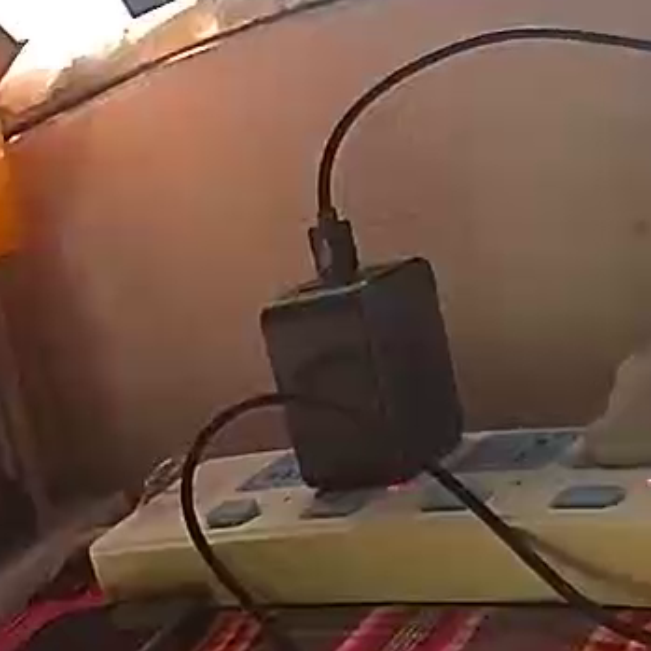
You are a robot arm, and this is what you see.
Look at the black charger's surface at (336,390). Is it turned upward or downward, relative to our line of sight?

Downward

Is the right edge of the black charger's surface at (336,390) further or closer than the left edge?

Closer

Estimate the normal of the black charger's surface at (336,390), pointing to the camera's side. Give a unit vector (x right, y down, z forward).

(-0.41, 0.28, -0.87)

